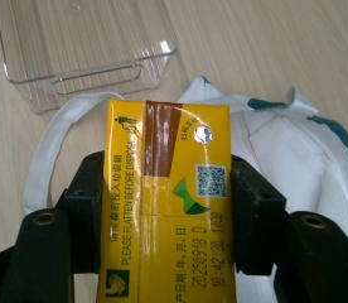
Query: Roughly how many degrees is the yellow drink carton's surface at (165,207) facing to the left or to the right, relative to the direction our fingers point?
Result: 0 degrees
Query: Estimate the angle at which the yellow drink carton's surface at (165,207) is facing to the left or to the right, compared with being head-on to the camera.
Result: to the right by 7 degrees
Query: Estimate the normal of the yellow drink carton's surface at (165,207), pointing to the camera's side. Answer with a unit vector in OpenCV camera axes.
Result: [0.14, -0.25, -0.96]
